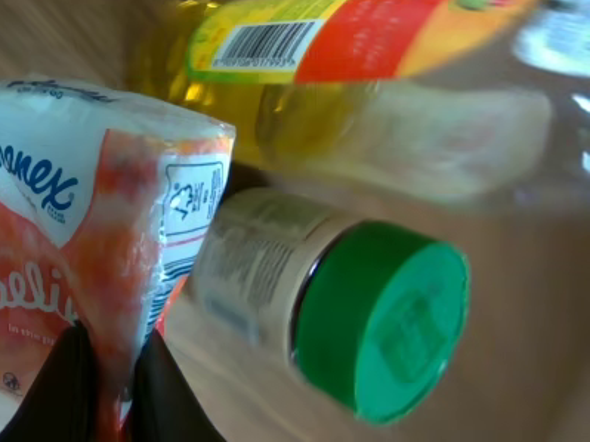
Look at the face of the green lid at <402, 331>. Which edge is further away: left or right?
right
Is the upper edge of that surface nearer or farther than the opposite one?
nearer
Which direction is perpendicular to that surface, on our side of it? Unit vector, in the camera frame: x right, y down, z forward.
(0.74, 0.26, -0.61)
